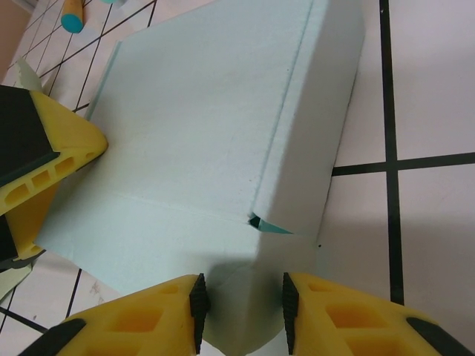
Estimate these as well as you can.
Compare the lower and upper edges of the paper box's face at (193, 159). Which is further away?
upper
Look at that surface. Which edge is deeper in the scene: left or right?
left
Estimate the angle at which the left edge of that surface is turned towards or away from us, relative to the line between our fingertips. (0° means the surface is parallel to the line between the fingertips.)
away by 32 deg
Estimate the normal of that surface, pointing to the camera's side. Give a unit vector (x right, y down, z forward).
[-0.55, -0.33, -0.77]
